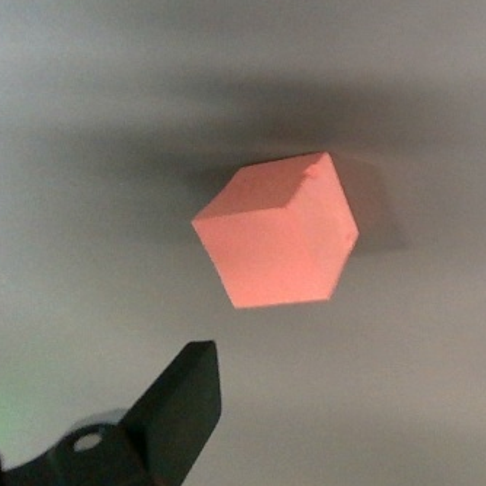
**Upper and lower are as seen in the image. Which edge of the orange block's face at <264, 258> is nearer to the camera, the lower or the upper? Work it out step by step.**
Normal (right, down, forward): (-0.39, 0.54, -0.75)
Result: Upper

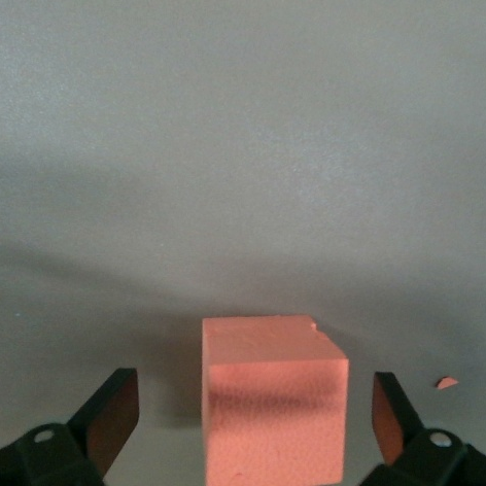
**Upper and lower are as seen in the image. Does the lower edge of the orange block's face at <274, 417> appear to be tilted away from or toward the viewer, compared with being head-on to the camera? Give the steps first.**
Normal (right, down, forward): (0.11, 0.11, -0.99)
Result: Away

